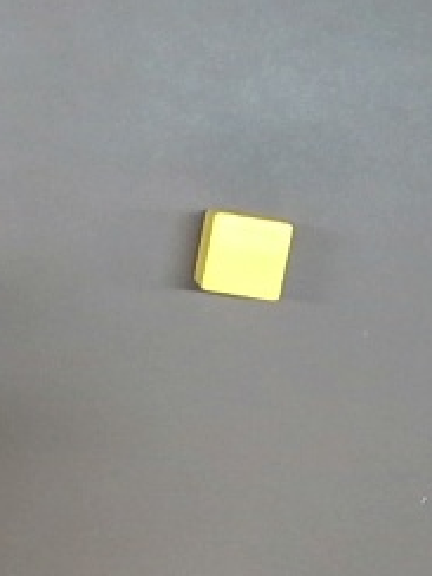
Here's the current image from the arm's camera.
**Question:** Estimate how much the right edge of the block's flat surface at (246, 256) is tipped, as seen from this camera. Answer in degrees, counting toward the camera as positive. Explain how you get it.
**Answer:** Normal (right, down, forward): (0.06, 0.11, -0.99)
Result: -6

